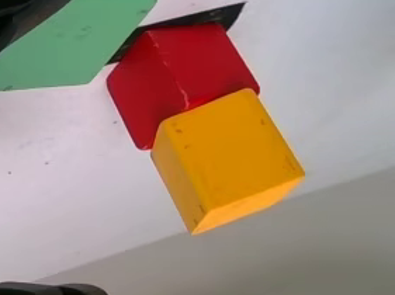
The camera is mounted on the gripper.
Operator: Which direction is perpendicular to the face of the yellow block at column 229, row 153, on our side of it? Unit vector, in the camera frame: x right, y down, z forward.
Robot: (0.19, -0.37, -0.91)
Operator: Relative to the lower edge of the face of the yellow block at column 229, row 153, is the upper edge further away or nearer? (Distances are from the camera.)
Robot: further away
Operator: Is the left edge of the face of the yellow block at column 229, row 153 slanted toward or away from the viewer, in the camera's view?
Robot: toward
